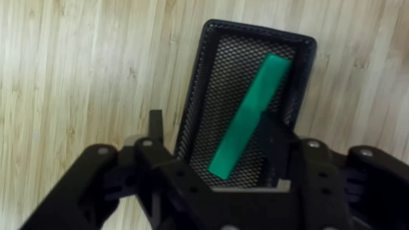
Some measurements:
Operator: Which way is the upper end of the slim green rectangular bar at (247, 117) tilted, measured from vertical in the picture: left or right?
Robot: right
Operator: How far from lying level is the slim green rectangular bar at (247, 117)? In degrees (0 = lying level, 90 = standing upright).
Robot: 2 degrees
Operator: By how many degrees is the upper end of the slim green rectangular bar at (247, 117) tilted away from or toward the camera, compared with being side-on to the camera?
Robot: 9 degrees toward the camera
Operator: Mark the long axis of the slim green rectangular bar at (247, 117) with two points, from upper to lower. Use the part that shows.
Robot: (280, 56) and (216, 175)
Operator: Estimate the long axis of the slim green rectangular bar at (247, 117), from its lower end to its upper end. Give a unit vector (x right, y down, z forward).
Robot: (0.44, -0.87, -0.21)
